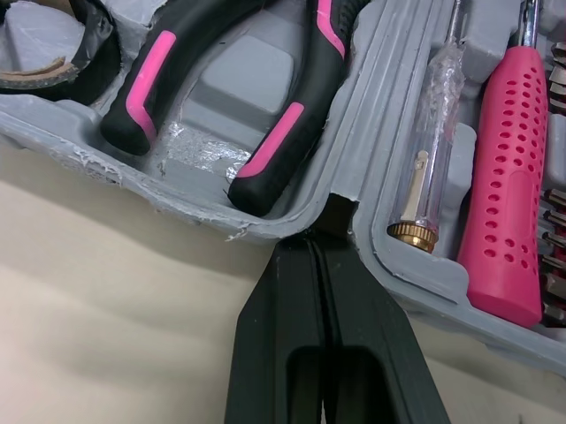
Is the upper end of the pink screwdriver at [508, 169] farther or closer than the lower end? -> Farther.
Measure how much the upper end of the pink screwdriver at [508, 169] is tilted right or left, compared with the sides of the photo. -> Right by 6°.
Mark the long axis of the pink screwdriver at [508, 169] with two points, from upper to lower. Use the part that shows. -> [525, 0] and [492, 319]
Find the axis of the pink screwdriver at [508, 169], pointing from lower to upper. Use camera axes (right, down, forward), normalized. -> x=0.32, y=-0.88, z=0.36
